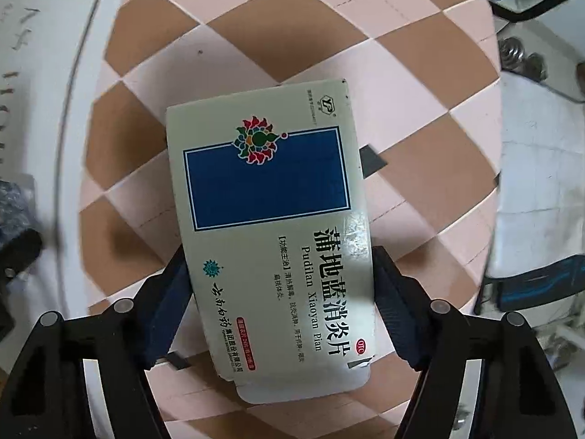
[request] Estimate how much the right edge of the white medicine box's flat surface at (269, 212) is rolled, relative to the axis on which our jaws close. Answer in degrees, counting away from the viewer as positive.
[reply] 1
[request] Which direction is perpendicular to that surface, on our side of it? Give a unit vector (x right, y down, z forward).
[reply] x=0.05, y=0.12, z=-0.99
